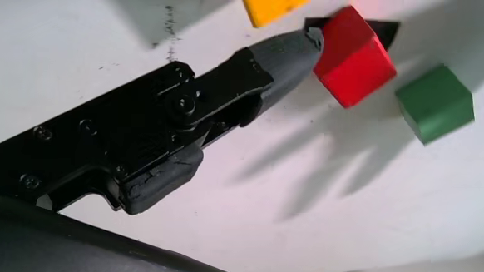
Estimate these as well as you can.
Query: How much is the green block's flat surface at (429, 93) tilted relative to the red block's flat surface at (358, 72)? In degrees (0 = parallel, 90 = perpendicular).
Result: 88°
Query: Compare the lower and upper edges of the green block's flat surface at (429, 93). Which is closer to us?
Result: The lower edge
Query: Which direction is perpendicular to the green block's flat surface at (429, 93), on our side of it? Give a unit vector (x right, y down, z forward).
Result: [-0.60, -0.47, -0.65]
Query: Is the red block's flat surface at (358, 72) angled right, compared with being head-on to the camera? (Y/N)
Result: Y
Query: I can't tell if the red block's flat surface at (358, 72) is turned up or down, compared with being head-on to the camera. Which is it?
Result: Down
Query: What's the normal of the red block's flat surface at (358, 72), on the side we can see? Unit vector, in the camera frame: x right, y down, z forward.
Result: [0.19, 0.68, -0.71]
